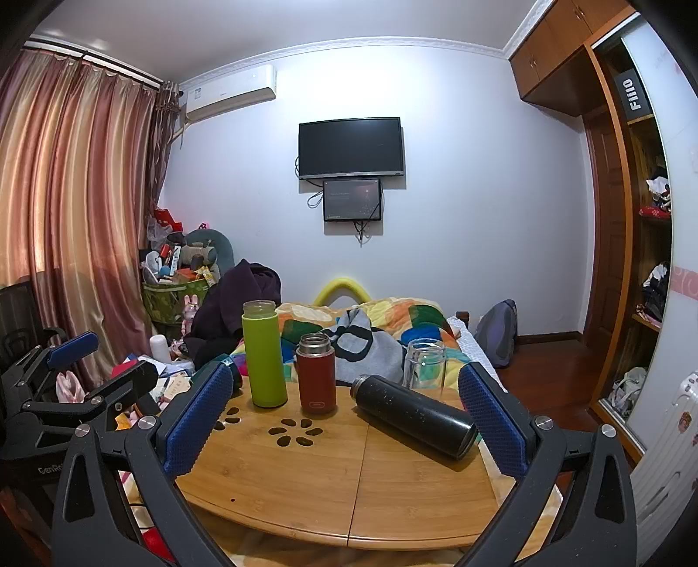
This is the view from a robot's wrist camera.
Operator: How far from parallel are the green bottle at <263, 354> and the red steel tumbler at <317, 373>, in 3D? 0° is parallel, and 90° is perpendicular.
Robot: 4 degrees
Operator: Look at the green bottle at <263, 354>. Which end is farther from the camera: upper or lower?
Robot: Lower
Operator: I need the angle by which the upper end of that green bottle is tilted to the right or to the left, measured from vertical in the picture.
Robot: 6 degrees left
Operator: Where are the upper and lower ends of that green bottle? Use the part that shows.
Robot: <258, 300> and <270, 407>
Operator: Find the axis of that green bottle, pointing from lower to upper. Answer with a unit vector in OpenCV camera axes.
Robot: x=-0.02, y=-0.99, z=-0.10
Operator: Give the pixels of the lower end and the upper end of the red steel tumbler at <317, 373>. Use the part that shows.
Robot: <318, 413> and <315, 333>
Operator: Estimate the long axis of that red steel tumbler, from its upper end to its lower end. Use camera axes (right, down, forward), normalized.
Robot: x=0.01, y=1.00, z=0.03
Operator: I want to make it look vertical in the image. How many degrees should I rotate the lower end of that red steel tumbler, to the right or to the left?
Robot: Turn it 2 degrees left
